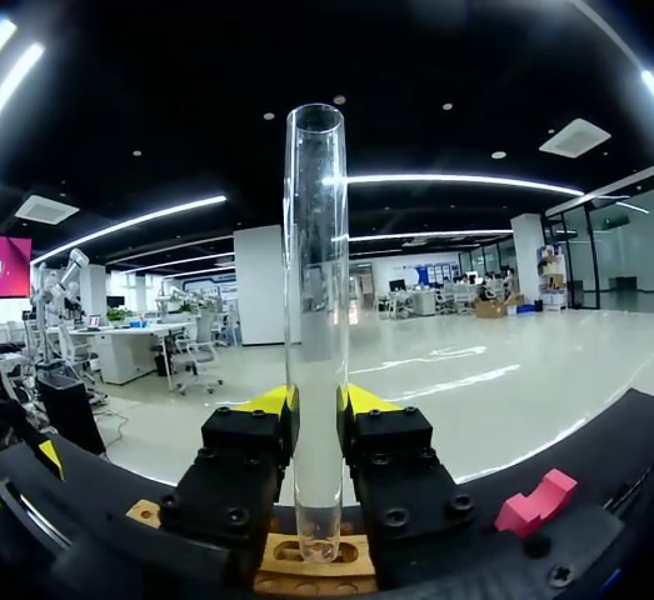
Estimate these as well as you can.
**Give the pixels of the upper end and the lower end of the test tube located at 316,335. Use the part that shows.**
318,104 and 318,562

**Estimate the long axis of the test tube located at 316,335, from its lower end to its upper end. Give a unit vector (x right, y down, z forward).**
(0.00, -1.00, 0.03)

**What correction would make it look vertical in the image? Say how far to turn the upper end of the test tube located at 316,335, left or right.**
0°

